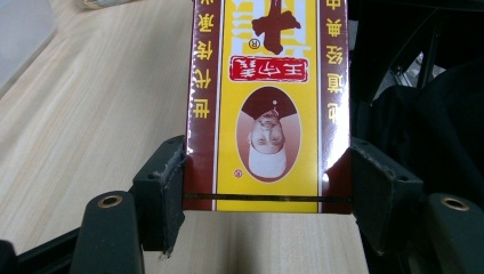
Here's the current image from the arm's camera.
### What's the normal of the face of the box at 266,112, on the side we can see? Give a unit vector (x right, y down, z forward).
(-0.03, -0.18, -0.98)

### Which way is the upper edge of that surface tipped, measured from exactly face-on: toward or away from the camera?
away from the camera

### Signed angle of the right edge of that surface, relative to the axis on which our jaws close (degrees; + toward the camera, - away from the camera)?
2

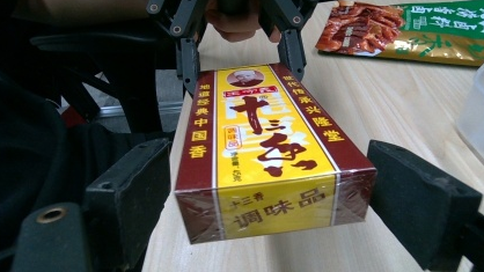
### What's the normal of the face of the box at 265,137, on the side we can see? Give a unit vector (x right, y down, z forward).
(-0.06, -0.83, -0.56)

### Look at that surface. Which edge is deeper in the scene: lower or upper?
the upper edge

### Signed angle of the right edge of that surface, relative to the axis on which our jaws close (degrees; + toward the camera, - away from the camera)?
4

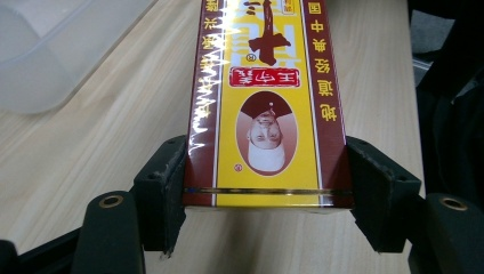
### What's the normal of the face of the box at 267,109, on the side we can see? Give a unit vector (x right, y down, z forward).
(0.00, -0.37, -0.93)

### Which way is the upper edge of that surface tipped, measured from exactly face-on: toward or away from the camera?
away from the camera

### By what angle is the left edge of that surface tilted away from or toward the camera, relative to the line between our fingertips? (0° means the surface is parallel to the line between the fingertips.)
0°

